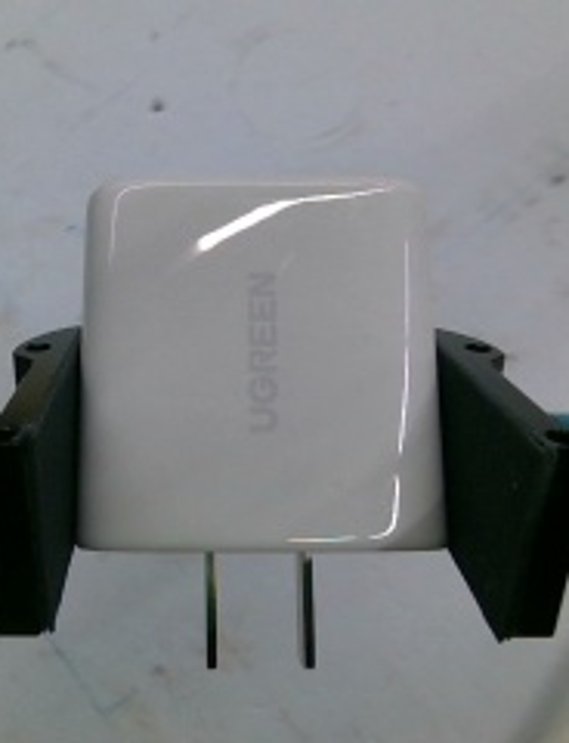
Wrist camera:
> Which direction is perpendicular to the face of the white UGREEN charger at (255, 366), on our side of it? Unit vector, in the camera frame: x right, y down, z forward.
[0.11, -0.17, -0.98]
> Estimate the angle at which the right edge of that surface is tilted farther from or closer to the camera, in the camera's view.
Farther from the camera by 4 degrees
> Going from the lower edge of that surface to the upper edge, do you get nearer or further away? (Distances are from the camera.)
Further away
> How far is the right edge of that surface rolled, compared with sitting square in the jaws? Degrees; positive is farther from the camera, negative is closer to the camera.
-2
